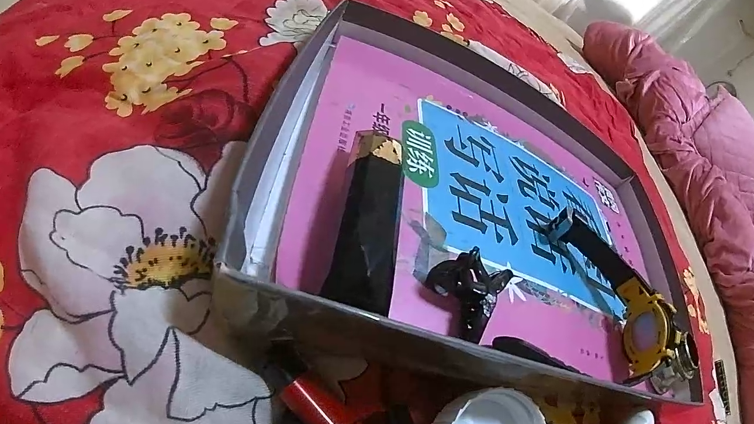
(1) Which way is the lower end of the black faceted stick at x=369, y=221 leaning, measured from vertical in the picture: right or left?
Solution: left
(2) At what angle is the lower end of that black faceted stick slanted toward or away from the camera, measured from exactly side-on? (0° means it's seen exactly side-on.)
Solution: 40 degrees toward the camera
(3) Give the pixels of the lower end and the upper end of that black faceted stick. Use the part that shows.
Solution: x=355, y=311 and x=382, y=132
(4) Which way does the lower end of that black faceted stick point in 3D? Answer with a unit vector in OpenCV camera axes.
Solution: [-0.10, 0.77, -0.63]
